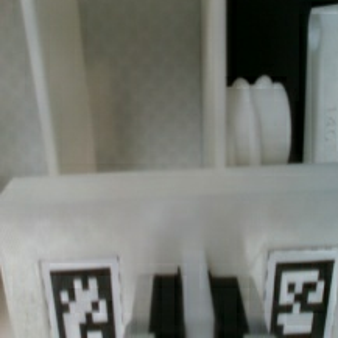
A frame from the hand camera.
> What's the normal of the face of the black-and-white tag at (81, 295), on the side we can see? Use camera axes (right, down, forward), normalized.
x=-0.01, y=0.37, z=-0.93
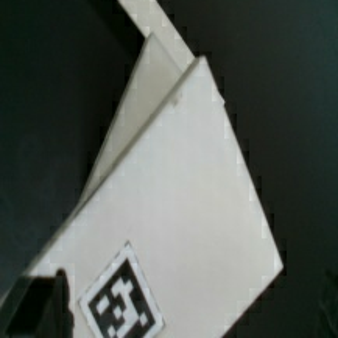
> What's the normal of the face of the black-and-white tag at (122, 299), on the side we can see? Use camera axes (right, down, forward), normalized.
x=0.01, y=0.22, z=-0.97
